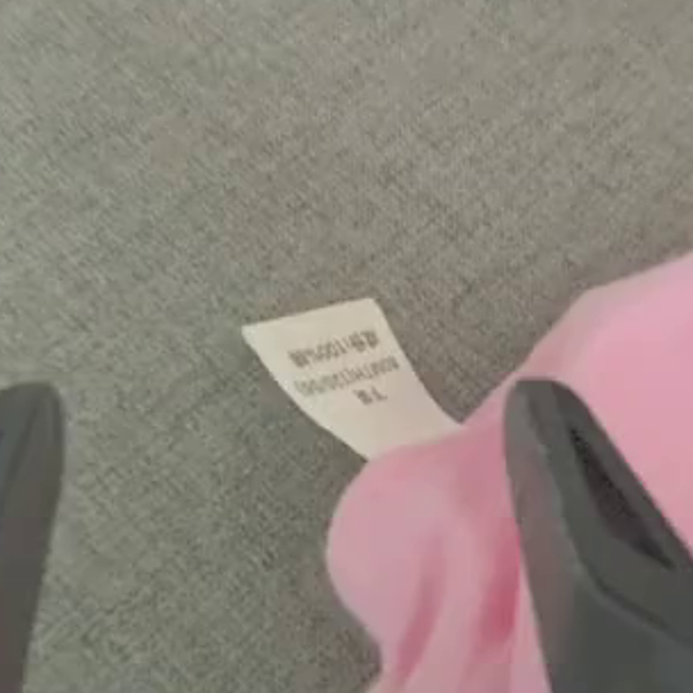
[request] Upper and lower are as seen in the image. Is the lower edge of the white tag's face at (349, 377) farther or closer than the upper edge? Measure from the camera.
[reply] closer
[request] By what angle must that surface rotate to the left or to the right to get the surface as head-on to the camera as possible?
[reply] turn it to the left by 7 degrees
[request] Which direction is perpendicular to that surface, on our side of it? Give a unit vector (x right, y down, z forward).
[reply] [0.11, -0.42, -0.90]
